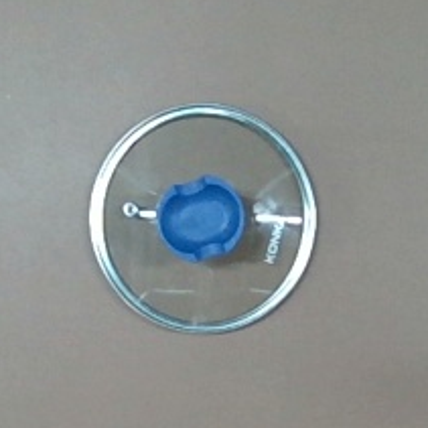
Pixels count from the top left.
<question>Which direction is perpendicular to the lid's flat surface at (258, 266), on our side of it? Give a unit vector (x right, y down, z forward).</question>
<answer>x=-0.04, y=-0.05, z=-1.00</answer>
